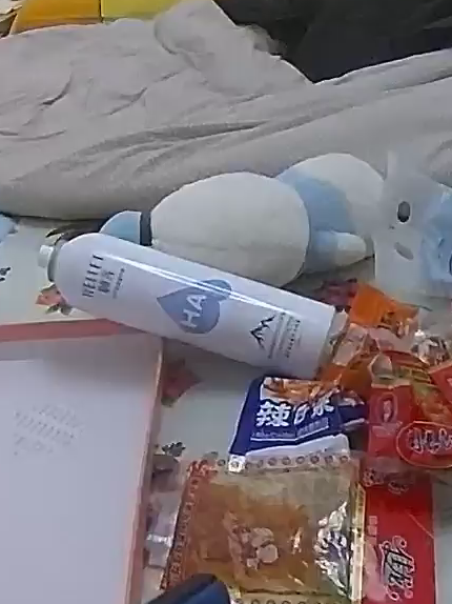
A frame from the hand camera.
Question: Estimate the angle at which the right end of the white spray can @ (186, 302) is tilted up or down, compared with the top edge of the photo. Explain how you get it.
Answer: Ends: right (333, 347); left (41, 258)
Result: down by 17°

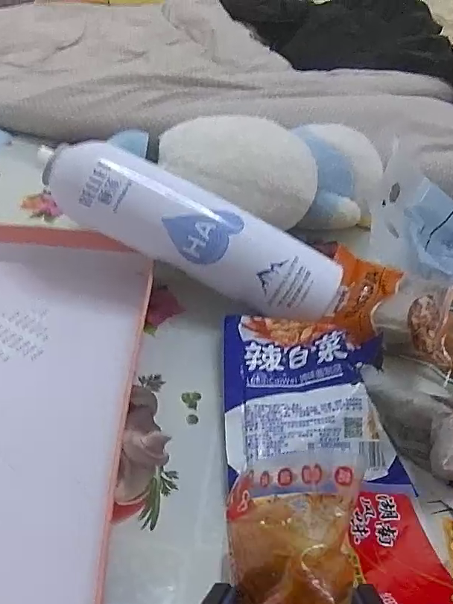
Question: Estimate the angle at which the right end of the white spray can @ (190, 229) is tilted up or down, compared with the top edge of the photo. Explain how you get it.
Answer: Ends: right (334, 306); left (45, 163)
Result: down by 26°

